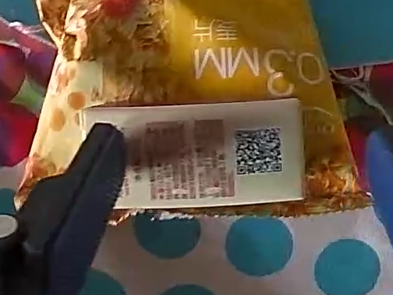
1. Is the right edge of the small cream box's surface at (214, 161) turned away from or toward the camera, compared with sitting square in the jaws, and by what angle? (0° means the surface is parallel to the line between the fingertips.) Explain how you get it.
Normal (right, down, forward): x=-0.06, y=0.08, z=-1.00
Line between the fingertips: x=1.00, y=0.02, z=-0.08
Result: 1 degree away from the camera
